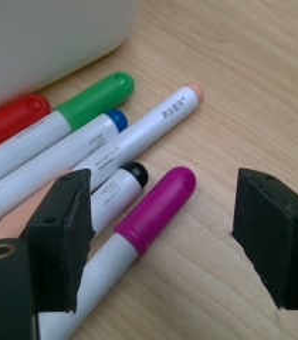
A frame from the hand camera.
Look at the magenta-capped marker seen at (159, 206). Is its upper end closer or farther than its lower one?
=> Farther
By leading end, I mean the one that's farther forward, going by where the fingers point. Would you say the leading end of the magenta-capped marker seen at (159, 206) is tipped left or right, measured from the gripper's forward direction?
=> Right
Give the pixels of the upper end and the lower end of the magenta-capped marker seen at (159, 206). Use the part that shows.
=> (190, 170) and (127, 243)
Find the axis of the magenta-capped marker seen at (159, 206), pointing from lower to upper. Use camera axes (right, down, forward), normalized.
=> [0.61, -0.66, 0.44]
